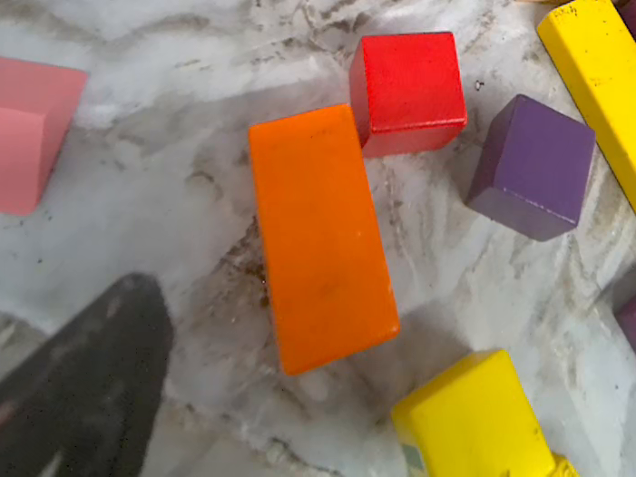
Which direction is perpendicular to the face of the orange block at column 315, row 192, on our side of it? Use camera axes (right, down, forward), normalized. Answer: [0.03, -0.25, -0.97]
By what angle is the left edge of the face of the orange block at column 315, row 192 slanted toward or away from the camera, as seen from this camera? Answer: 1 deg toward the camera
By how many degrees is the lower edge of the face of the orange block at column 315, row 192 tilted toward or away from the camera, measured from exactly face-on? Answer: 18 deg toward the camera
